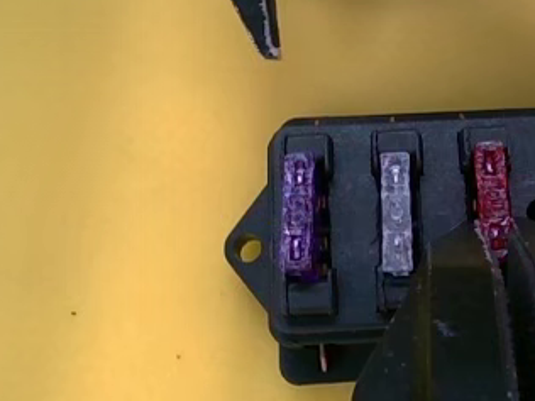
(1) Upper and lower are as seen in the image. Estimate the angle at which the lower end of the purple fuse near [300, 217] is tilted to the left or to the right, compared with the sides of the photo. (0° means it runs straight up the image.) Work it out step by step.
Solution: Ends: lower [300, 282]; upper [300, 153]
Result: 0 degrees
